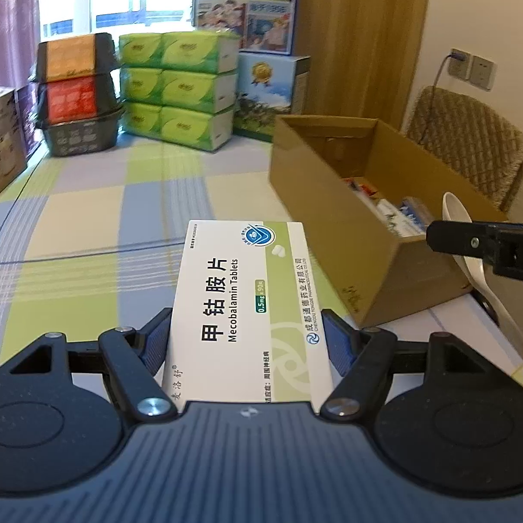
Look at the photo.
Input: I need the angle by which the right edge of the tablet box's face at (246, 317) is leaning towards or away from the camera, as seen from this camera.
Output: Away from the camera by 3 degrees.
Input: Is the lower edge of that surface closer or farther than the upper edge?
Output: Closer.
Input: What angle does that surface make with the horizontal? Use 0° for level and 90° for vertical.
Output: 3 degrees.
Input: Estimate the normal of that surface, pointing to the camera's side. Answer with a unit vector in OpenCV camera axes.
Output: x=0.07, y=-0.69, z=-0.72
